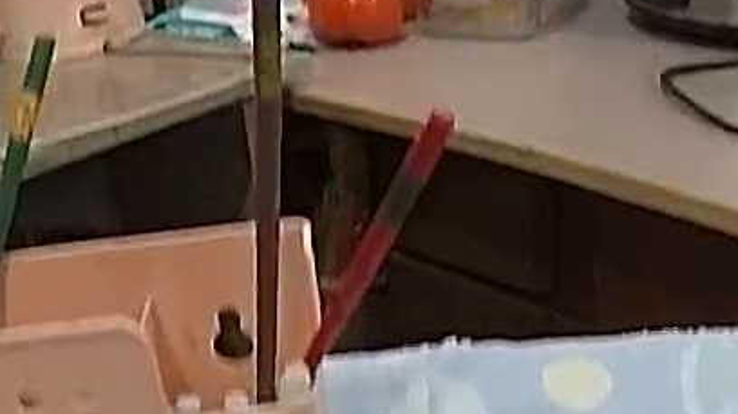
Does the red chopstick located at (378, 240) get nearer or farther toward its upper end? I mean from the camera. nearer
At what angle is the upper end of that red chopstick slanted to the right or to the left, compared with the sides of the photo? right by 28°
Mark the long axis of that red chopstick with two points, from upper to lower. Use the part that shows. (446, 111) and (308, 369)
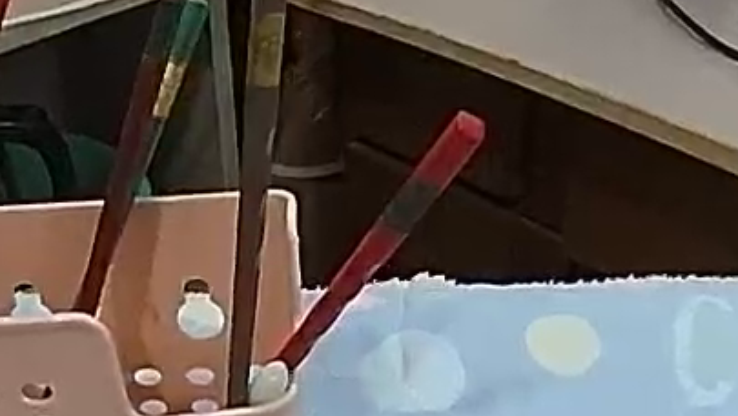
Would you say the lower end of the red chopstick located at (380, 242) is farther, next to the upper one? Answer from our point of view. yes
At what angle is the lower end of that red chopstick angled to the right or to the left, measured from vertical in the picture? left by 38°
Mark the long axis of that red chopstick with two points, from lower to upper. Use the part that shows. (282, 367) and (478, 117)
